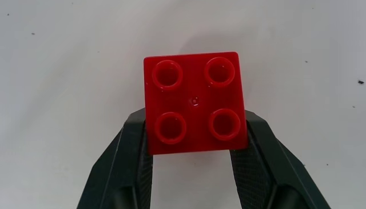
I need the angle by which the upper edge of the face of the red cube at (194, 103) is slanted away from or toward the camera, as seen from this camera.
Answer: 5° away from the camera
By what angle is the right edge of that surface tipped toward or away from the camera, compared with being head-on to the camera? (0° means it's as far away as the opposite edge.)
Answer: 3° away from the camera
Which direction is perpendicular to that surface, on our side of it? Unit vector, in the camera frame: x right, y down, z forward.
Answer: x=0.00, y=-0.09, z=-1.00
